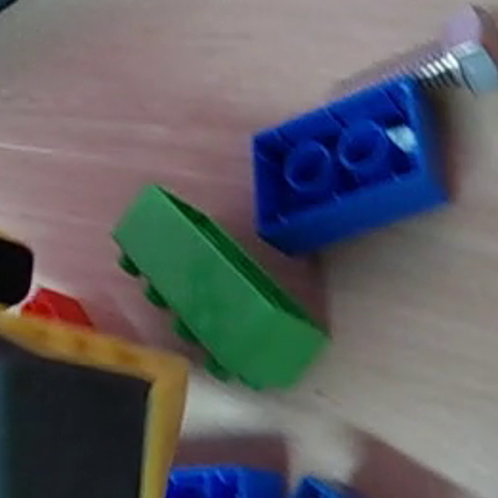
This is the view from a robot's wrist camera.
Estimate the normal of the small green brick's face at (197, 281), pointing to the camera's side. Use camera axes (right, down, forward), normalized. x=-0.54, y=-0.30, z=-0.79
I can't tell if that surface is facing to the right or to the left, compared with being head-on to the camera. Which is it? left
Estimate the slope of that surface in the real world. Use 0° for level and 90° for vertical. 1°
